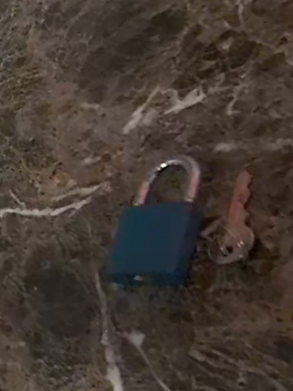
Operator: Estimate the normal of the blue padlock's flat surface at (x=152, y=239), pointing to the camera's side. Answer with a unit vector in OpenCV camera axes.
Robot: (-0.56, -0.47, -0.69)
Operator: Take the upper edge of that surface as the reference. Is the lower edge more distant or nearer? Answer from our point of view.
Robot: Nearer.
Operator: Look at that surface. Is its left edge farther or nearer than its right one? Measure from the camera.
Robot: Farther.
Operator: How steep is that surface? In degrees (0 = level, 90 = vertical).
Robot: 3°.
